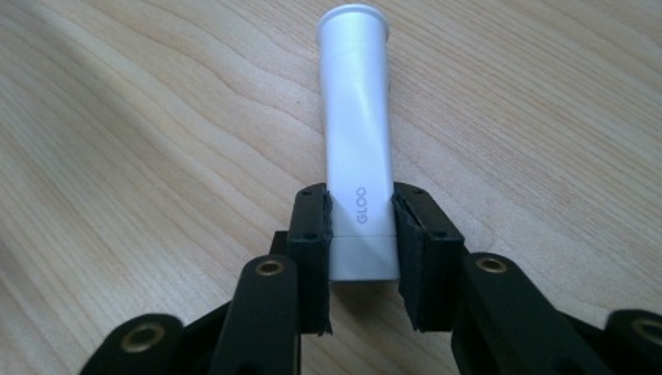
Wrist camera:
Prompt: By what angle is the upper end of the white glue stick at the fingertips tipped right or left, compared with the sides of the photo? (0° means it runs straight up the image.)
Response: Left by 2 deg

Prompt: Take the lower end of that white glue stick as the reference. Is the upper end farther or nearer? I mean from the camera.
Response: Farther

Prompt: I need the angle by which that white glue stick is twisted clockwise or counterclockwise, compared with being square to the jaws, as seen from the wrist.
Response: Counterclockwise by 2 deg

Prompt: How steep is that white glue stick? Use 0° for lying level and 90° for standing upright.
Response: 10 deg

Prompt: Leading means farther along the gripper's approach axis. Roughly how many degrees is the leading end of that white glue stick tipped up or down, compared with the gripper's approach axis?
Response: Up by 63 deg

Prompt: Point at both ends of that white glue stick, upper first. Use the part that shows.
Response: (353, 4) and (363, 280)

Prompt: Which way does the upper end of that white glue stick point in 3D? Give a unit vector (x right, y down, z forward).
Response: x=-0.02, y=-0.99, z=0.16

